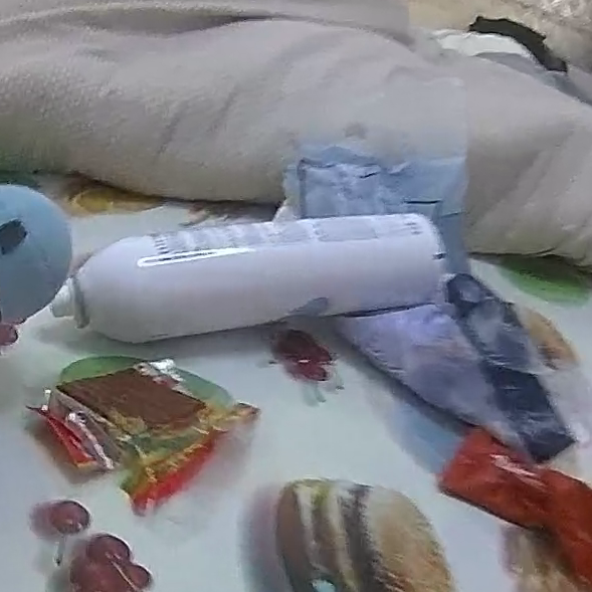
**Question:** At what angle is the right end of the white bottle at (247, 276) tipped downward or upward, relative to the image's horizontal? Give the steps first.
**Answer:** Ends: right (445, 258); left (50, 303)
Result: 7° up

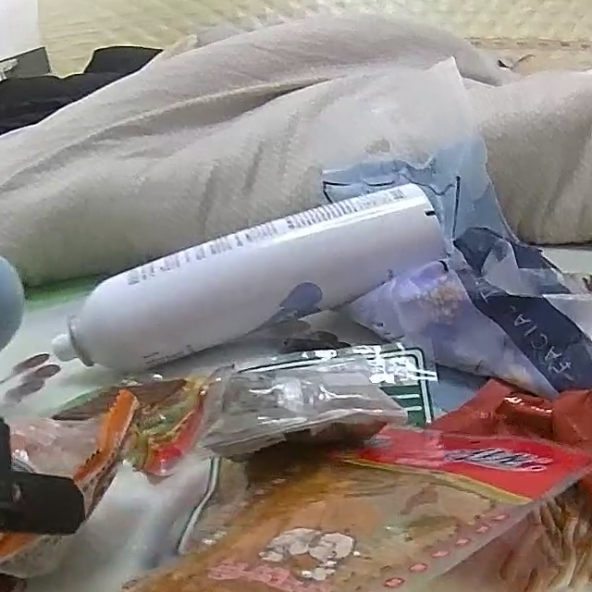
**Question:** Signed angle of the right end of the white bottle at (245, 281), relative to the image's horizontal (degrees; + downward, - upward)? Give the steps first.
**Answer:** Ends: right (440, 222); left (53, 353)
Result: -19

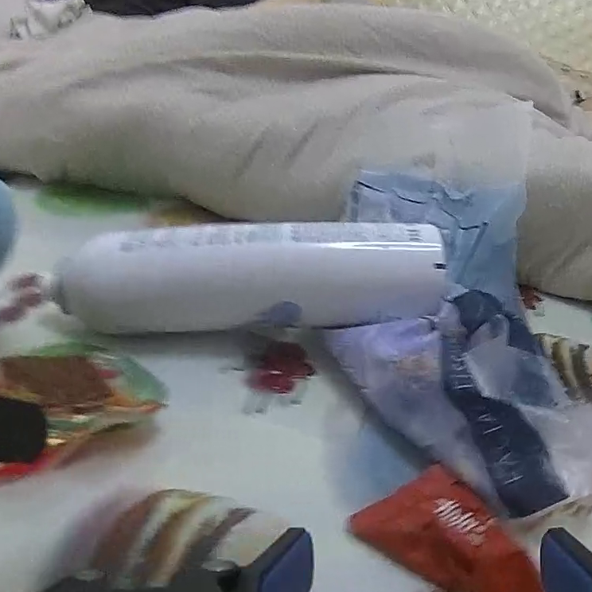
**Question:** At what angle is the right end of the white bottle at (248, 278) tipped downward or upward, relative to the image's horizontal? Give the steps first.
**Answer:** Ends: right (446, 275); left (51, 292)
Result: 2° up

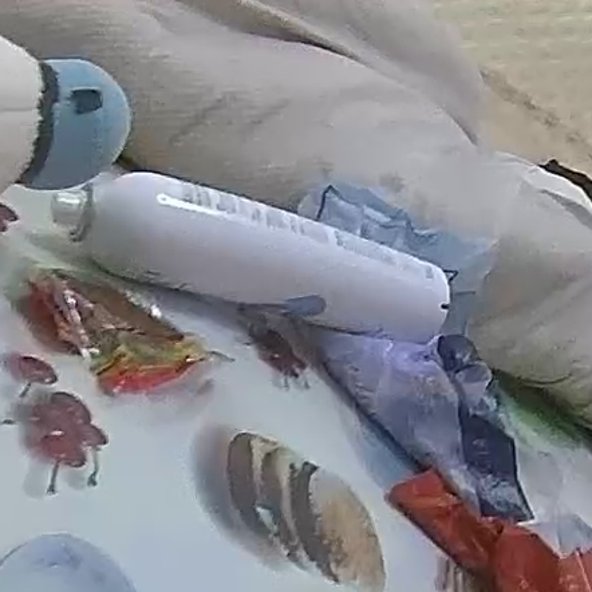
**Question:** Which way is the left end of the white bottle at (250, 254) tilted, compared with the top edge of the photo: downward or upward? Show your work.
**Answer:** Ends: left (50, 208); right (446, 315)
Result: up

